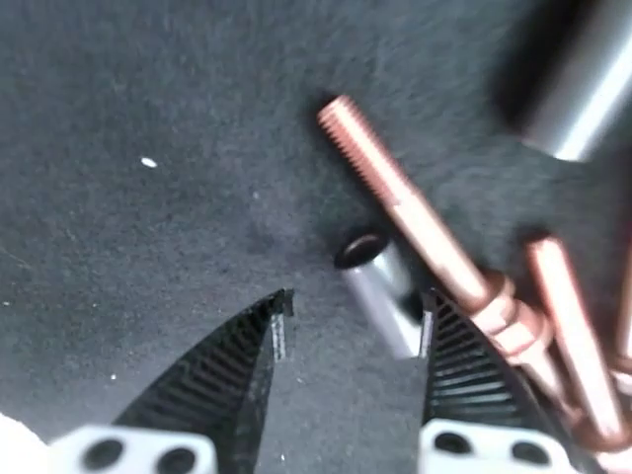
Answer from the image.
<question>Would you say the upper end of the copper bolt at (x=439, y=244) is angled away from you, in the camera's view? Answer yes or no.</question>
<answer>no</answer>
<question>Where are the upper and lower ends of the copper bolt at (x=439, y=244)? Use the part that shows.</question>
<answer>(x=324, y=108) and (x=576, y=405)</answer>
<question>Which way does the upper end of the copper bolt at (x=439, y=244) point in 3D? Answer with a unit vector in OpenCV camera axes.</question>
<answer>[-0.66, -0.70, -0.28]</answer>
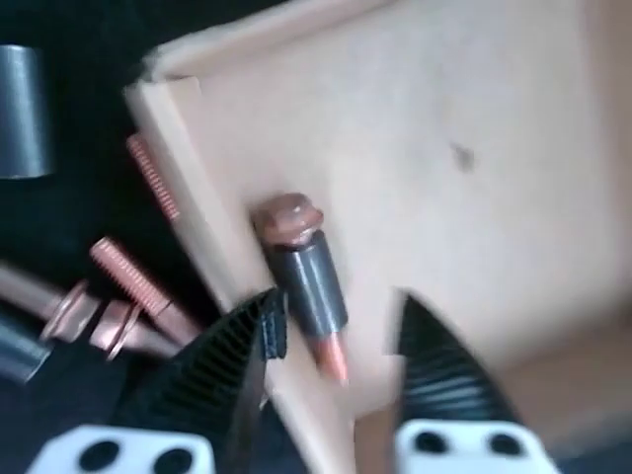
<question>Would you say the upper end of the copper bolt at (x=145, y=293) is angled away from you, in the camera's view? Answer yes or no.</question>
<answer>no</answer>
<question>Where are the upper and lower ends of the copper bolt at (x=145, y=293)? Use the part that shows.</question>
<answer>(x=96, y=243) and (x=192, y=340)</answer>
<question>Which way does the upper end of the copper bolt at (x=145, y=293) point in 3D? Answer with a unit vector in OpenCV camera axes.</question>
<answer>[-0.58, -0.75, -0.33]</answer>
